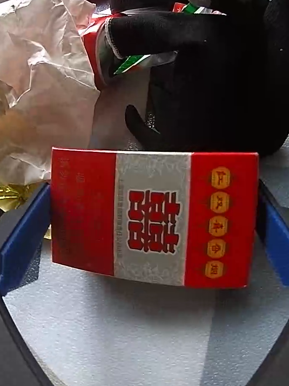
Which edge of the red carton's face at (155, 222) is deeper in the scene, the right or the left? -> Left.
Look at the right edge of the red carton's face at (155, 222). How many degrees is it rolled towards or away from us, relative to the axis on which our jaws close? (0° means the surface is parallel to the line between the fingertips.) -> 13° towards.
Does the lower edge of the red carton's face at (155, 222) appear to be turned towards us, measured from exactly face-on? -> No.
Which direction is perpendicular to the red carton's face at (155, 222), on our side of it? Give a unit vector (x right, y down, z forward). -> (-0.25, 0.12, -0.96)
